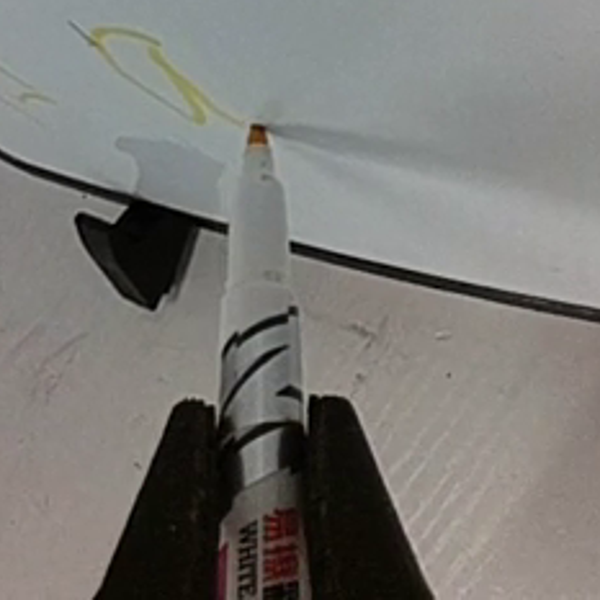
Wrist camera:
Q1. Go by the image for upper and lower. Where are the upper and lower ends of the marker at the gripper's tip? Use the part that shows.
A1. x=256, y=127 and x=261, y=599

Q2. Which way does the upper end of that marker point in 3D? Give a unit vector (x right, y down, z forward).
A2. [-0.05, -0.71, 0.71]

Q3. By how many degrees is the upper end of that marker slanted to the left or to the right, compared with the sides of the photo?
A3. 1° to the left

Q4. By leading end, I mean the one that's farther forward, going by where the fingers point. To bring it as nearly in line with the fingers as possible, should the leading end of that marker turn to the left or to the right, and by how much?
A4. Turn it 1° to the right

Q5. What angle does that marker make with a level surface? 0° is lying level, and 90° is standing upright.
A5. 31°

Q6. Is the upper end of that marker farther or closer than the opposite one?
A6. Farther

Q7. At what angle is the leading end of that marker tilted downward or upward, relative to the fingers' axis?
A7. 2° downward

